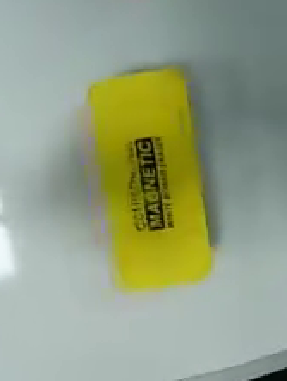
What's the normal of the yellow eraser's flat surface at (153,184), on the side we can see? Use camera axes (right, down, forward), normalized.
(0.06, 0.14, -0.99)
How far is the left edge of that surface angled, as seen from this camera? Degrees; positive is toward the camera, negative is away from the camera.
5
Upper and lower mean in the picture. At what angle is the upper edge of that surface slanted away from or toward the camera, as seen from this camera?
Toward the camera by 7°
